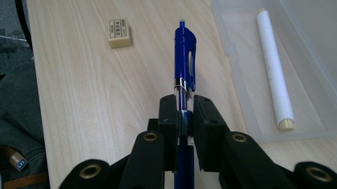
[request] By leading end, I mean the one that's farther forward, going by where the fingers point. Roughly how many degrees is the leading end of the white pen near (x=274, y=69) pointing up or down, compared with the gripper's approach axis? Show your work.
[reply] Ends: upper (x=260, y=9); lower (x=287, y=130)
Axis, lower to upper (right, down, forward): x=0.09, y=-0.88, z=0.46
Fingers: x=-0.01, y=-0.30, z=0.95
Result: 45 degrees up.
